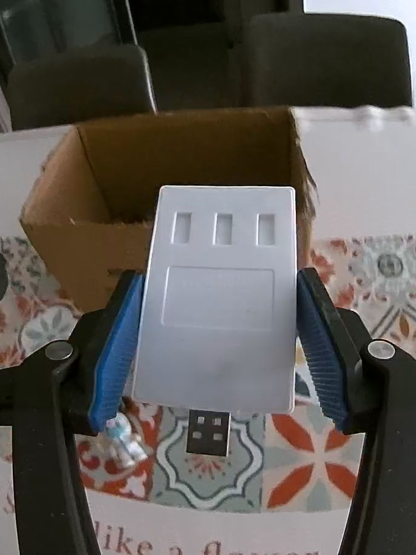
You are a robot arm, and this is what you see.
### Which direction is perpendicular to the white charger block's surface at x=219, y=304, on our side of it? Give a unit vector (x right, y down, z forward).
x=-0.10, y=-0.25, z=-0.96

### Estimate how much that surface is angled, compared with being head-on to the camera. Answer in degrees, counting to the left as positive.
4

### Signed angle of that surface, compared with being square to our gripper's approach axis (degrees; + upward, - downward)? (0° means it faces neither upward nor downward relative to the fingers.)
44

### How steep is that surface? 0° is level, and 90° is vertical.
21 degrees.

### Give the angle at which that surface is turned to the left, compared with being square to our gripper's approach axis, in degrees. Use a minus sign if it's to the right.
6

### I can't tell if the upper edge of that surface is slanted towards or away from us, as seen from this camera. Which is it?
Away.

